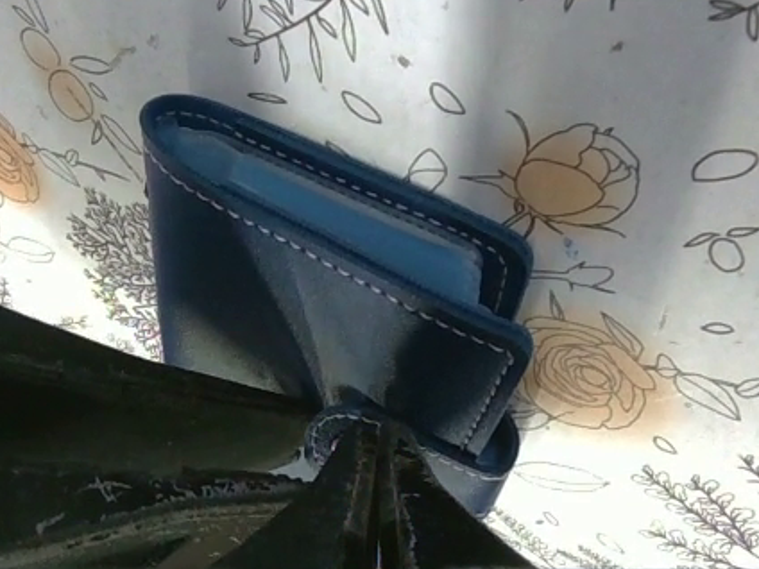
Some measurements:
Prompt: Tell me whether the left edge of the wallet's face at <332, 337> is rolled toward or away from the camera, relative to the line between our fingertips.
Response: away from the camera

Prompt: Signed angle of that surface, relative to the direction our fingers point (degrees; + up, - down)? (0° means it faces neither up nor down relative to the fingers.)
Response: 4

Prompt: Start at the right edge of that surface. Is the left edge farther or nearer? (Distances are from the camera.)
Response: farther

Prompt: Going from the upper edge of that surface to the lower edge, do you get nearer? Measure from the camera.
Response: no

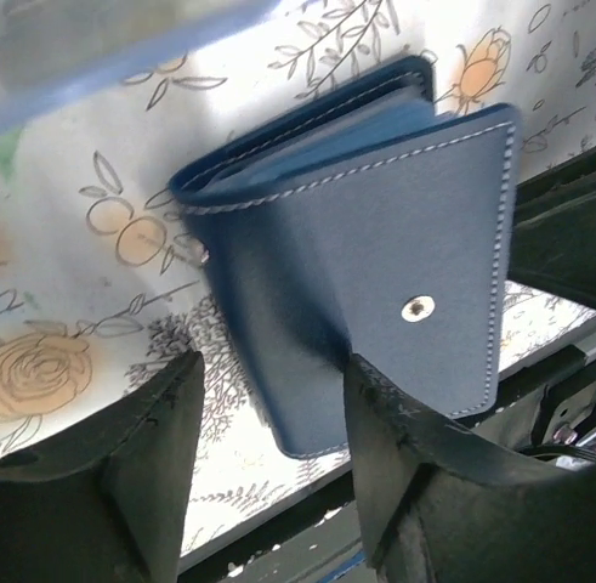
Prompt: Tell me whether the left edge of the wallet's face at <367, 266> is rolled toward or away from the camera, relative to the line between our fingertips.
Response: toward the camera

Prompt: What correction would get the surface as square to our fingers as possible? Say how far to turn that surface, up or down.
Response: turn it 12° down

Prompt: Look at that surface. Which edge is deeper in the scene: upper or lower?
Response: the lower edge

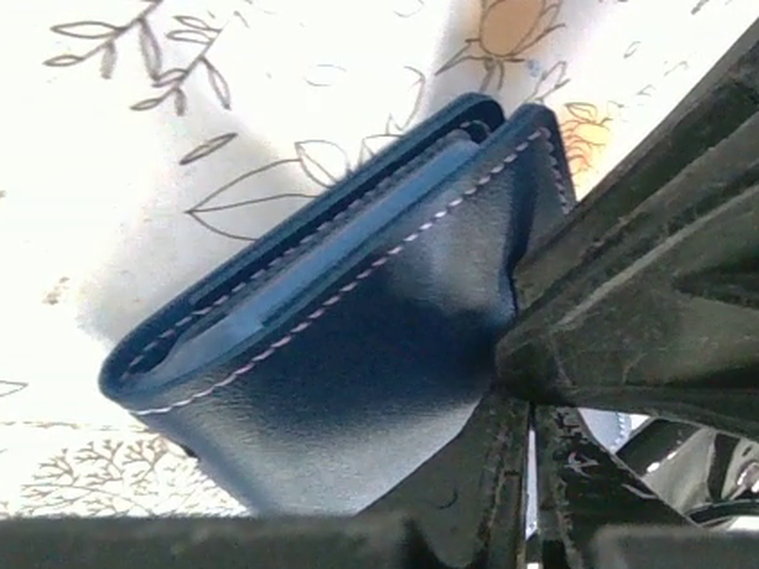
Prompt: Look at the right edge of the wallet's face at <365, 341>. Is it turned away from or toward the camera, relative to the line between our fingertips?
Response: away from the camera

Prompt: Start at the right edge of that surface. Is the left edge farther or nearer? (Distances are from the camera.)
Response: nearer

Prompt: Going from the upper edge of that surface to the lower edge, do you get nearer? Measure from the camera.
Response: no

